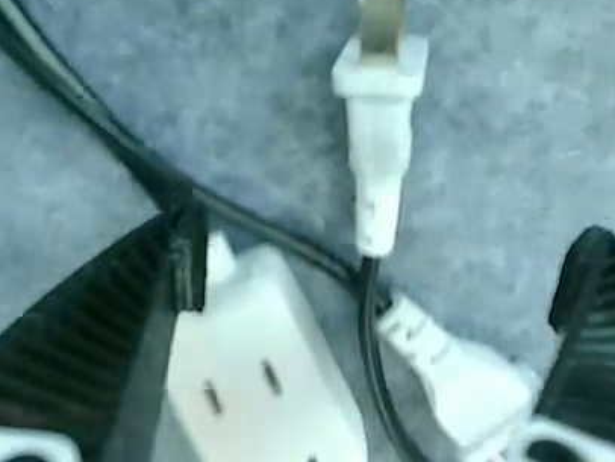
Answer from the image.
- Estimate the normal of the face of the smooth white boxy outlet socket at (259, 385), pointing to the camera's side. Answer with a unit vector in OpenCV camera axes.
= (0.13, 0.38, -0.92)
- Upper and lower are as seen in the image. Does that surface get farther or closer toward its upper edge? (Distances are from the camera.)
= Closer
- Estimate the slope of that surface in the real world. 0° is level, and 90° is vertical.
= 7 degrees
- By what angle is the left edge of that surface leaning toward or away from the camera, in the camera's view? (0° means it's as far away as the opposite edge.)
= Toward the camera by 5 degrees
